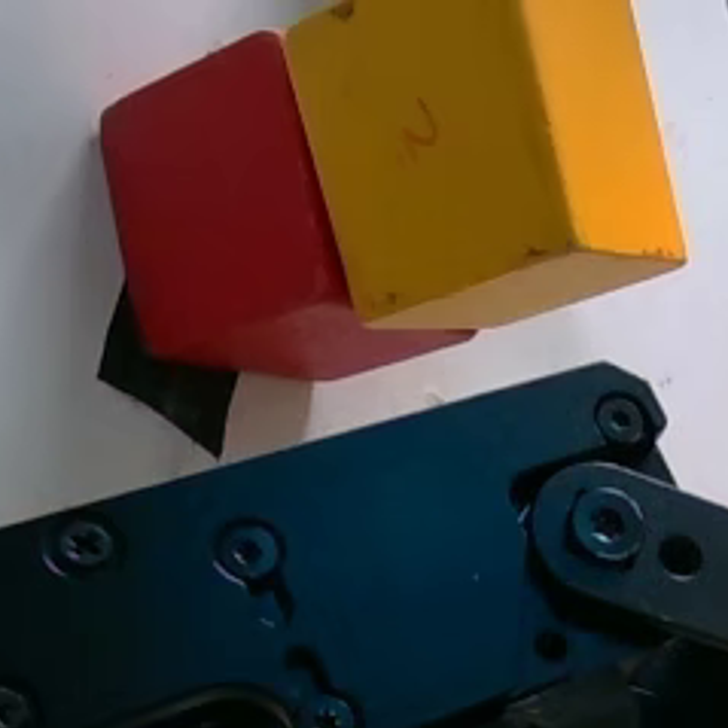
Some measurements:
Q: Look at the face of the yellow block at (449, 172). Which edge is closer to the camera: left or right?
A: right
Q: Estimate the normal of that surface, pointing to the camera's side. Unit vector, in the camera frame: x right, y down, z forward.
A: (-0.65, 0.05, -0.76)
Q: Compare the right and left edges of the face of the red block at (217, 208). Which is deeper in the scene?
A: left
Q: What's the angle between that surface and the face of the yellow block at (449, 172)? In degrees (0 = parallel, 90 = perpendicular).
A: 7 degrees
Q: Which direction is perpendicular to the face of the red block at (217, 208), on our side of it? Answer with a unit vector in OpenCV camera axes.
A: (-0.63, -0.07, -0.78)
